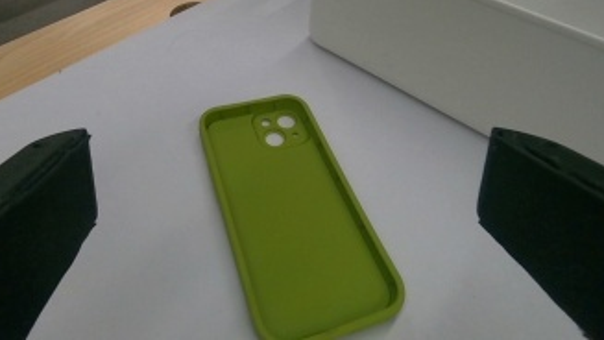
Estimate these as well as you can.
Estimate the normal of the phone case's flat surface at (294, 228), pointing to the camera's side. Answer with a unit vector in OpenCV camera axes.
(0.12, -0.57, -0.81)
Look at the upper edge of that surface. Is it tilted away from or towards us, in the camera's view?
away
